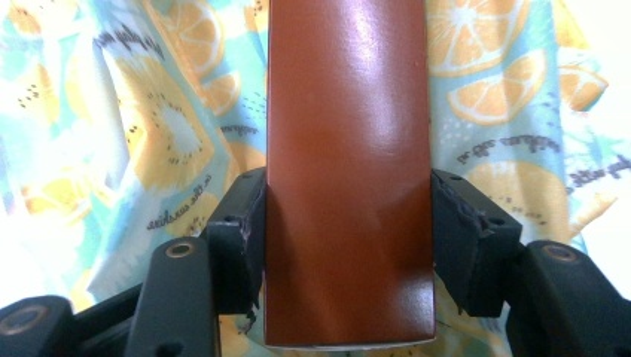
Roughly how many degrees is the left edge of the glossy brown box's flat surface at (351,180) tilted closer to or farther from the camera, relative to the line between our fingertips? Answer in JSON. {"direction": "closer", "degrees": 1}
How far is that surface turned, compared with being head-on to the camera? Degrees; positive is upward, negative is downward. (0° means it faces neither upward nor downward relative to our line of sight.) 8
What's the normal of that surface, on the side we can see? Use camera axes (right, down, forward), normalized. x=0.03, y=-0.15, z=-0.99
